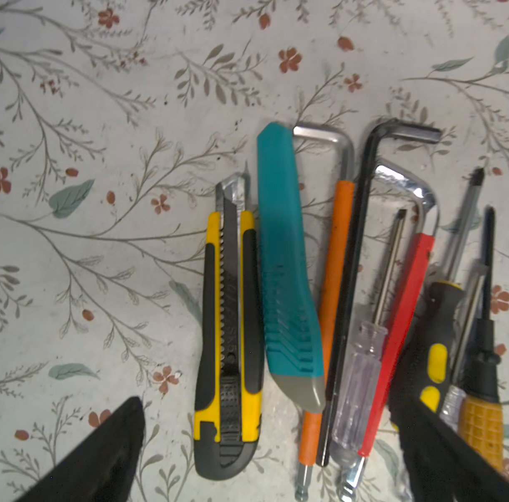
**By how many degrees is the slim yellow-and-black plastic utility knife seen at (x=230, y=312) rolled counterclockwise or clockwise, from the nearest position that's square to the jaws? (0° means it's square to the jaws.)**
0°.

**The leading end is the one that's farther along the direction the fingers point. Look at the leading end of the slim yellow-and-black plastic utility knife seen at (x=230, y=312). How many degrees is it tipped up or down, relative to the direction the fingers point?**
56° up.

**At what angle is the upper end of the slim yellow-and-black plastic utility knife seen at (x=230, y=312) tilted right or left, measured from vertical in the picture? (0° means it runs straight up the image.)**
0°.

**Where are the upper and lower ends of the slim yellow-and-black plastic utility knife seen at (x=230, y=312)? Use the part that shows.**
(x=231, y=174) and (x=229, y=479)

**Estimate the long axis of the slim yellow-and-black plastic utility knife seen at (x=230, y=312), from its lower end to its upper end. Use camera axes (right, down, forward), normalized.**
[0.00, -0.99, 0.14]

